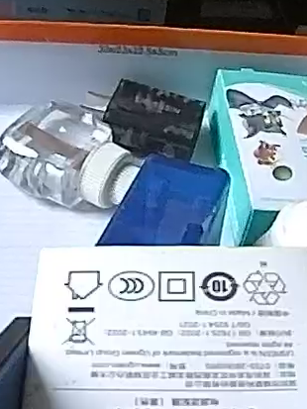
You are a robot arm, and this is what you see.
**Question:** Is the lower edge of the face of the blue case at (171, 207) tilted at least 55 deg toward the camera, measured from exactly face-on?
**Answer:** No

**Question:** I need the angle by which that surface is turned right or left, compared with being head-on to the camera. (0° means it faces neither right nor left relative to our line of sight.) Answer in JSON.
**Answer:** {"direction": "right", "degrees": 10}

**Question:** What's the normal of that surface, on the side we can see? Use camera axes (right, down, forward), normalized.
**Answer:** (0.10, -0.73, -0.68)

